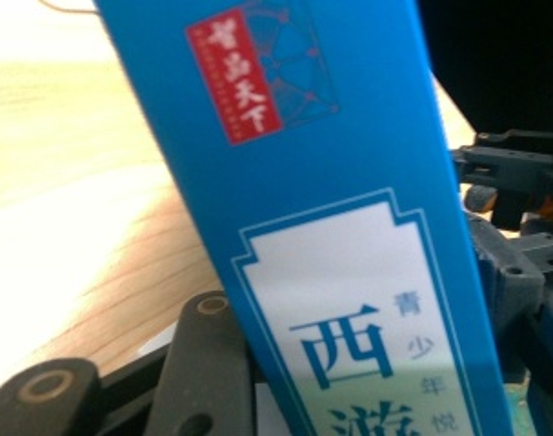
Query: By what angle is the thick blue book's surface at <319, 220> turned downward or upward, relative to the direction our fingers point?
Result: 1 deg down
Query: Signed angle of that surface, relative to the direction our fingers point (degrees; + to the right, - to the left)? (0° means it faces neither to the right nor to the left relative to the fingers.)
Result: -1
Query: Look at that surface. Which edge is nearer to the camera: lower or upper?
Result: upper
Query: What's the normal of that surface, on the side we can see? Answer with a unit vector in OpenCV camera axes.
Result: [-0.15, 0.33, -0.93]
